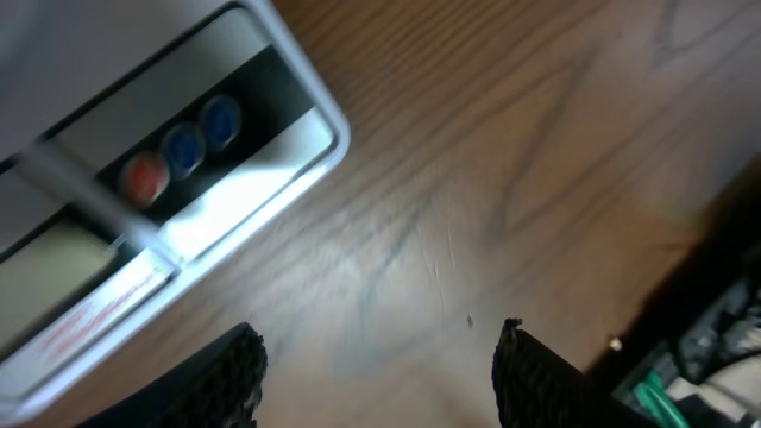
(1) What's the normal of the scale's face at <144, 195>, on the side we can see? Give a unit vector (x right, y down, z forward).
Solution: x=0.45, y=0.37, z=-0.81
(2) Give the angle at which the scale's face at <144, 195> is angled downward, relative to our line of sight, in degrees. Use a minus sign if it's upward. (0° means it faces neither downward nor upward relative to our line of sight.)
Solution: 19
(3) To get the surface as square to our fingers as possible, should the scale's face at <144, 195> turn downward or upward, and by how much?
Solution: turn it downward by 2 deg
